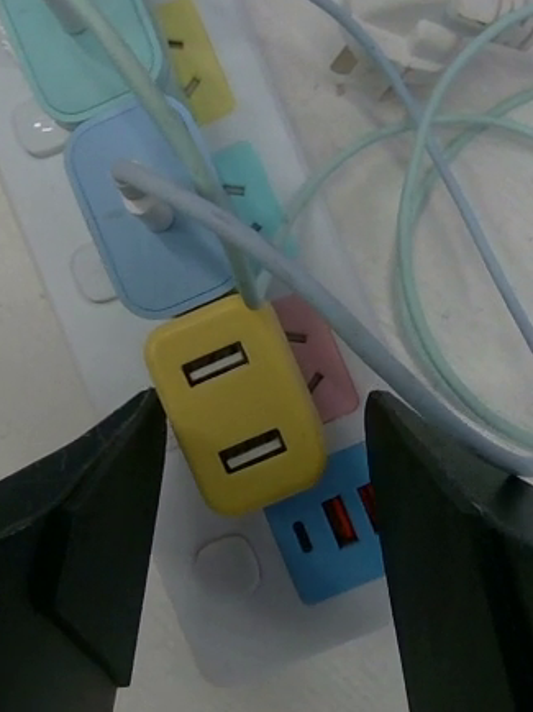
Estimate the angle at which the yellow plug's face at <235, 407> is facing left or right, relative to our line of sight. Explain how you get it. Normal (right, down, forward): x=-0.01, y=0.05, z=-1.00
Result: 3° left
